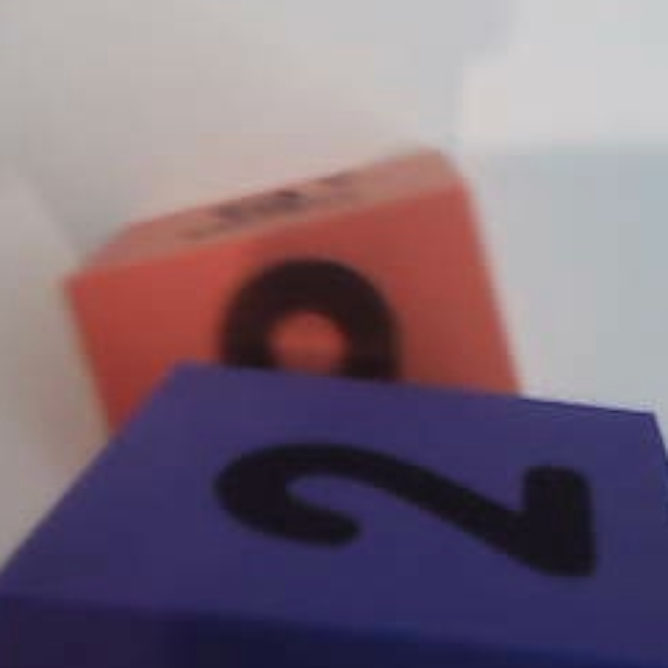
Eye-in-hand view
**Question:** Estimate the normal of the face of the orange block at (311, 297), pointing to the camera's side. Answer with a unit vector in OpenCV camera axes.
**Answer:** x=0.00, y=0.19, z=-0.98

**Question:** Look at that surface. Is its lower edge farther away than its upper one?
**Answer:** Yes

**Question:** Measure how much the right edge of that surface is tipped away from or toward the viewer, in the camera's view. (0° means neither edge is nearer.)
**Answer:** Toward by 1°

